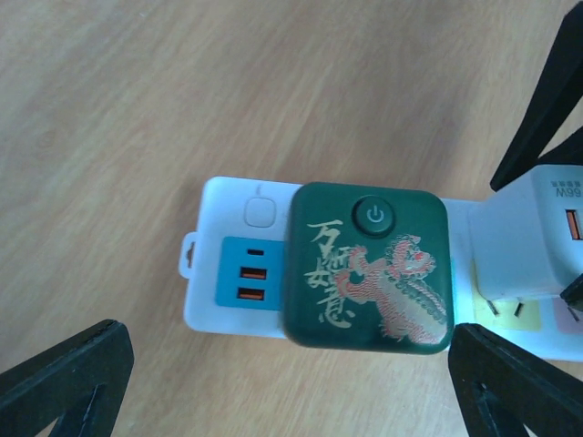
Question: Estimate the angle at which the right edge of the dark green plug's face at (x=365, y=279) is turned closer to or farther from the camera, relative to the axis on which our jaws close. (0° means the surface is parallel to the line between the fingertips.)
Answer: 4° farther

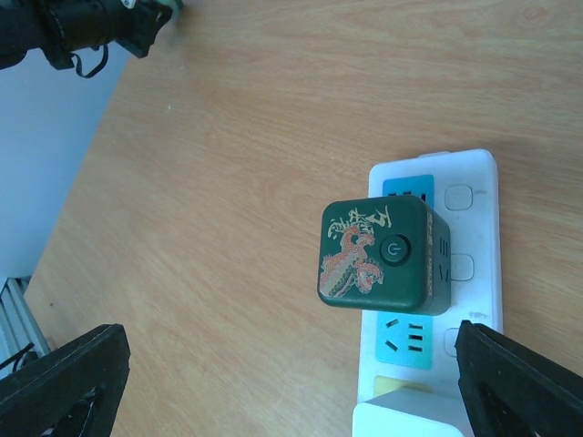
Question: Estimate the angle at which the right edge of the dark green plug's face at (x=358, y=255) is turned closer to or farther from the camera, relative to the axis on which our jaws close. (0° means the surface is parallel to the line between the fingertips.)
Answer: 34° closer

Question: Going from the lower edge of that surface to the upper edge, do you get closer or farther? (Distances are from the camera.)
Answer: farther

